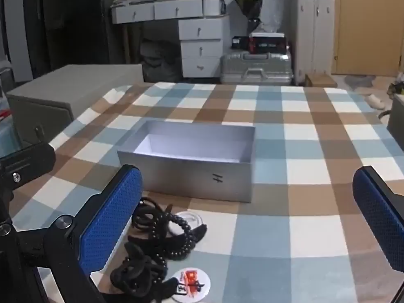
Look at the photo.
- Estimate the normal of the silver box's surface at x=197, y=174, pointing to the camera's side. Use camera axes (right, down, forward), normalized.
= (-0.24, 0.54, -0.81)
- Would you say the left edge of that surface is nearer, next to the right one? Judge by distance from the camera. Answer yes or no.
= no
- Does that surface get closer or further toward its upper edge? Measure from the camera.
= closer
